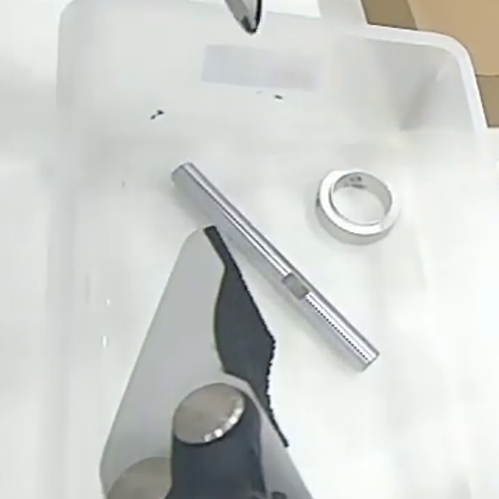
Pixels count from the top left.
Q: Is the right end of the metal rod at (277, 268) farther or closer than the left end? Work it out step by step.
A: Ends: right (373, 361); left (176, 168)
Axis, left to right (right, down, forward): (0.66, 0.71, -0.25)
Result: Closer
